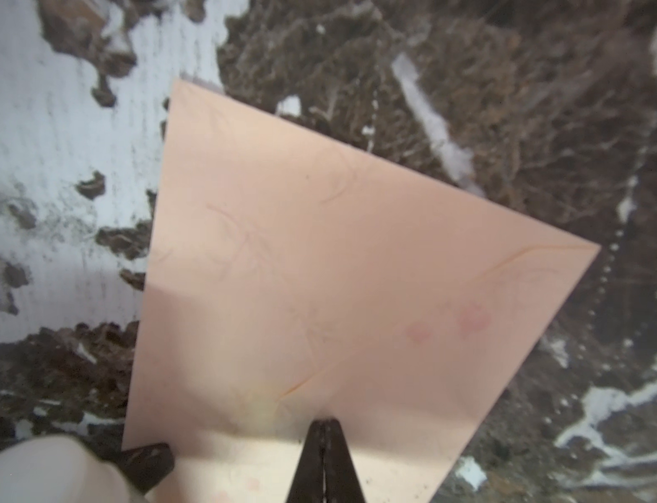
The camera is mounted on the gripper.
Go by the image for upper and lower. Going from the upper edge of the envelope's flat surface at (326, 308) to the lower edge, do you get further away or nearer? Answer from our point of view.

Further away

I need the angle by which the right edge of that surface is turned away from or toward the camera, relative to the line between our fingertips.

5 degrees toward

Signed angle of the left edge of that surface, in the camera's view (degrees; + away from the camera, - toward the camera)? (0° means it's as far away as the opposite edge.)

4

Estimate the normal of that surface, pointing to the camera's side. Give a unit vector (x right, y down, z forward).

[-0.06, 0.29, -0.96]

